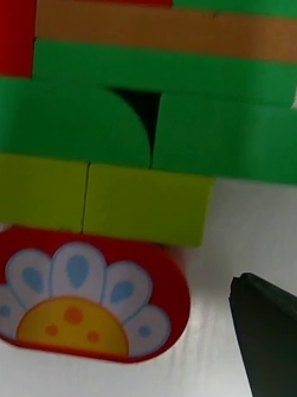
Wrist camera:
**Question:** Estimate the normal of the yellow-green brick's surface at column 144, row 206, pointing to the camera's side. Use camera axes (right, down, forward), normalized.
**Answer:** x=0.00, y=0.26, z=-0.97

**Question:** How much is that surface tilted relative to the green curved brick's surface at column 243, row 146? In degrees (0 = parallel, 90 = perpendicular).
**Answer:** 2°

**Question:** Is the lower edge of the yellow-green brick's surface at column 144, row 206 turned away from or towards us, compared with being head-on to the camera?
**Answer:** away

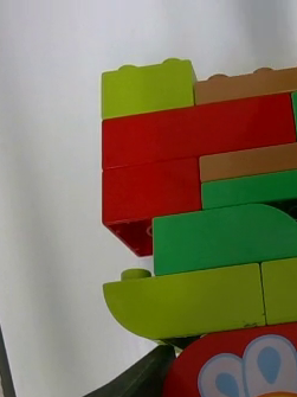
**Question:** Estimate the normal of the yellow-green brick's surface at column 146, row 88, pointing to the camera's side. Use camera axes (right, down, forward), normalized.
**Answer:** x=-0.30, y=-0.44, z=-0.85

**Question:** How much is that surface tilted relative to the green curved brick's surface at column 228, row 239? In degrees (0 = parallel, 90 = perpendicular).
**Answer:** 2°

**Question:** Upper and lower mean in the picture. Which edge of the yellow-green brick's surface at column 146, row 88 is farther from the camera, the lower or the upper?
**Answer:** upper

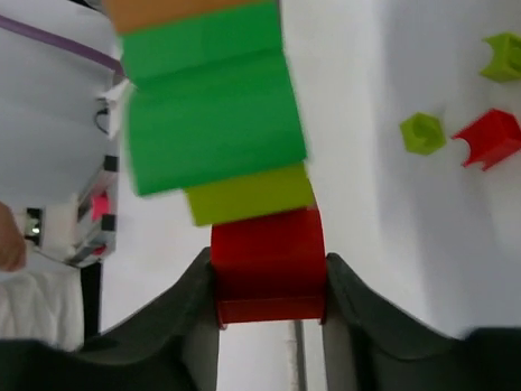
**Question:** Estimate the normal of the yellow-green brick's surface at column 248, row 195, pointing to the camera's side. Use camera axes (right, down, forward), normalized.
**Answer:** x=0.01, y=0.39, z=-0.92

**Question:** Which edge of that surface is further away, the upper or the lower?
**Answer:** lower

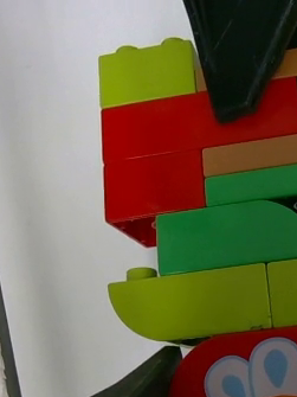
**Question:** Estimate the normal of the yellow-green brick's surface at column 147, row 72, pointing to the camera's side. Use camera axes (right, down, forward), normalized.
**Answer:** x=-0.37, y=-0.33, z=-0.87

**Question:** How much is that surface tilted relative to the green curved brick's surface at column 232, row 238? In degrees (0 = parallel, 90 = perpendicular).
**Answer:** 6°

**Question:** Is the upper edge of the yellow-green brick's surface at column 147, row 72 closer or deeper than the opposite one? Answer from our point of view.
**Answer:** deeper

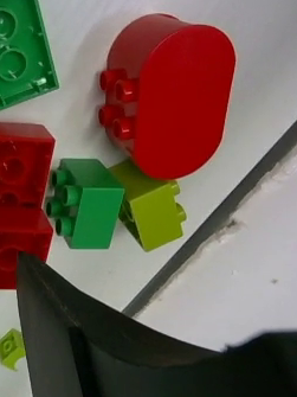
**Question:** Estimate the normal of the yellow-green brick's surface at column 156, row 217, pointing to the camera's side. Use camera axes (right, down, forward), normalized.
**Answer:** x=0.45, y=0.46, z=-0.77

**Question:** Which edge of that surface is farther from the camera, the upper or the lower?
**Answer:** lower

